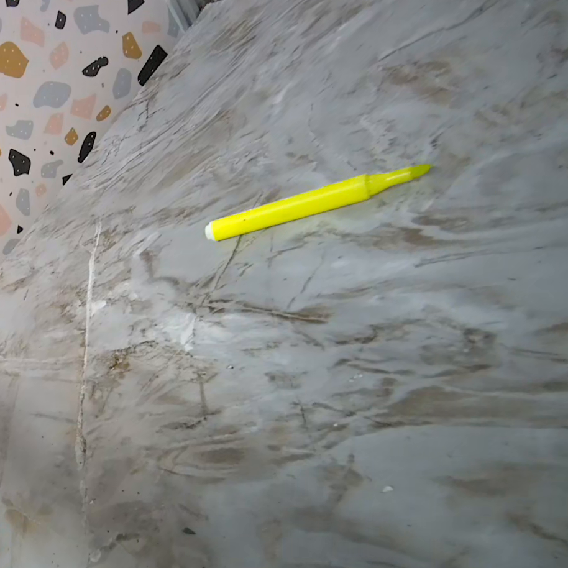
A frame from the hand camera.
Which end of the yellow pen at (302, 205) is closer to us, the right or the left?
The right end.
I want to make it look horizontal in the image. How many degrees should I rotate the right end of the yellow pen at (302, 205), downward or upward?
Turn it downward by 17 deg.
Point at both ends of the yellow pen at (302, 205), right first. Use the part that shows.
(430, 167) and (205, 235)
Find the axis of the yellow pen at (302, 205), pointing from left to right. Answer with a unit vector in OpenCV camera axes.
(0.95, -0.15, -0.27)
